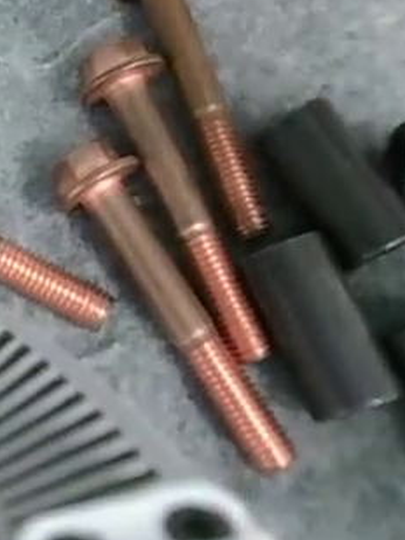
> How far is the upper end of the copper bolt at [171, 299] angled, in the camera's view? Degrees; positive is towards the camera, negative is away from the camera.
0
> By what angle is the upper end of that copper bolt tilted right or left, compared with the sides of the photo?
32° left
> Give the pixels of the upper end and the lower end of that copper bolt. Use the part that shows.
[76, 149] and [280, 470]
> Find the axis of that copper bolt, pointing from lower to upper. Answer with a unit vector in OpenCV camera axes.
(-0.52, -0.85, 0.01)
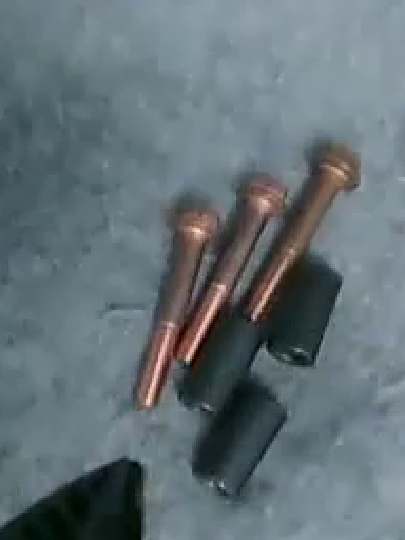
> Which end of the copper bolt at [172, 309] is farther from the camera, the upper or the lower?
The upper end
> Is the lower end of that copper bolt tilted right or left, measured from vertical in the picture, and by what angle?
16° left
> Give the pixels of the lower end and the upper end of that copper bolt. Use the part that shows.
[143, 411] and [200, 207]
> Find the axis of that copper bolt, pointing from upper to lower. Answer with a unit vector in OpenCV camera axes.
(-0.25, 0.92, -0.30)
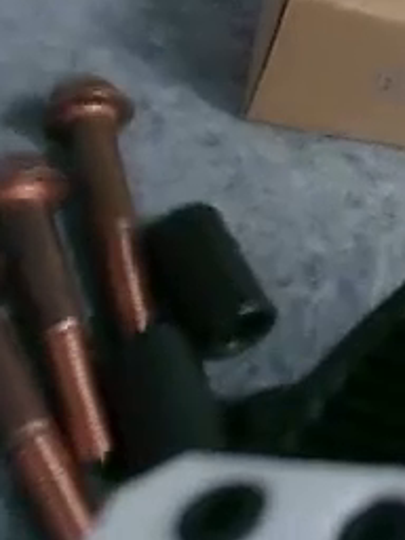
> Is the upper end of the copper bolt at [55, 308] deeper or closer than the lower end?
Deeper
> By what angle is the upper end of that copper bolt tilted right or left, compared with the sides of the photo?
14° left
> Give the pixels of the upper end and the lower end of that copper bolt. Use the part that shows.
[17, 155] and [94, 463]
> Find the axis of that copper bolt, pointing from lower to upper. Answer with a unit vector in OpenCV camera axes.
(-0.29, -0.82, 0.49)
